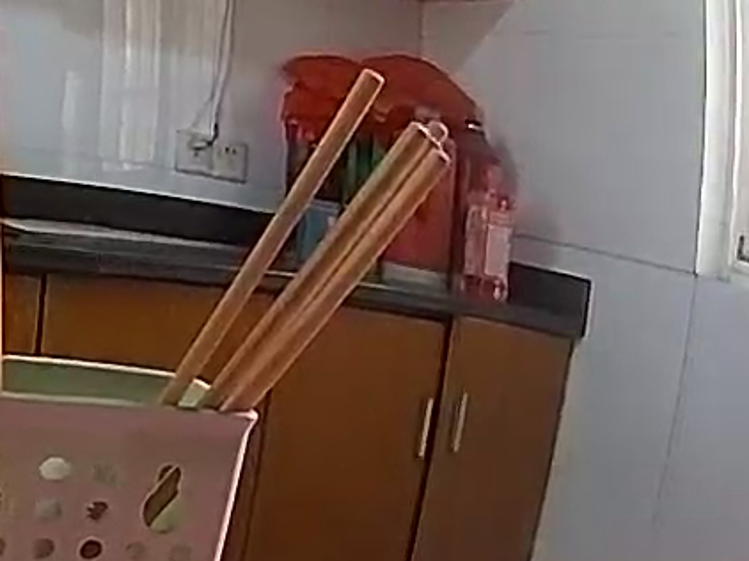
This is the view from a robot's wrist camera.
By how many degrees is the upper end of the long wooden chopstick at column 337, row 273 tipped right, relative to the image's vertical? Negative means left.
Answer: 38
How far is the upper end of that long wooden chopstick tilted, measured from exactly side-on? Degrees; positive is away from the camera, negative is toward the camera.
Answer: 3
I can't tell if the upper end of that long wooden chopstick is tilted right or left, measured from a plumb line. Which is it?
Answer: Right.
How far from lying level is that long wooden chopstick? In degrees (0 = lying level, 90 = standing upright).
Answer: 60°.
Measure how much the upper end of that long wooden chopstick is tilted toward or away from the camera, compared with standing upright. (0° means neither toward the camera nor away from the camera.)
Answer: Away by 4°.
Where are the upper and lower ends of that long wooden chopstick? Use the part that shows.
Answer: column 444, row 133 and column 225, row 411
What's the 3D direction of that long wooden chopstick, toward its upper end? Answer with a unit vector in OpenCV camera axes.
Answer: [0.64, -0.76, 0.07]
